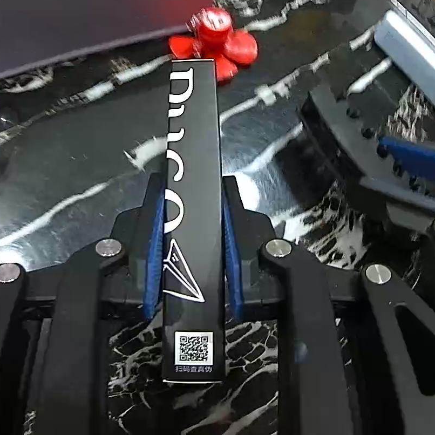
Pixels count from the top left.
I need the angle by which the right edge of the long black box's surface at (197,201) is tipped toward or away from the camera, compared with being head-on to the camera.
1° away from the camera.
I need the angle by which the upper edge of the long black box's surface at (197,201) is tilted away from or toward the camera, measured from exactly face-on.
17° away from the camera.
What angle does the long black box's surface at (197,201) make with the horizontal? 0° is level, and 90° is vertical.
7°.
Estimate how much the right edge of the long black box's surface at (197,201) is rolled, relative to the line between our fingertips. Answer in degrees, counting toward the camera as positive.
1
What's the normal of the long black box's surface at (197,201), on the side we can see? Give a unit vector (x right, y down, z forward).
(0.07, -0.24, -0.97)
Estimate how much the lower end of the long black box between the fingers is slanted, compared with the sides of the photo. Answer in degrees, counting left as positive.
0
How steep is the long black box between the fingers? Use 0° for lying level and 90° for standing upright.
1°.
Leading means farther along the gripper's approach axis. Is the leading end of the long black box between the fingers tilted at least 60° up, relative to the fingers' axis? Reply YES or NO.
NO
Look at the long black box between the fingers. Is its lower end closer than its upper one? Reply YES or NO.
YES
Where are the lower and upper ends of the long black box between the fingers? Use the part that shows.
(194,382) and (193,59)
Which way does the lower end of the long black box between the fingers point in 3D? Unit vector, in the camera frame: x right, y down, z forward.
(0.04, 0.97, -0.25)
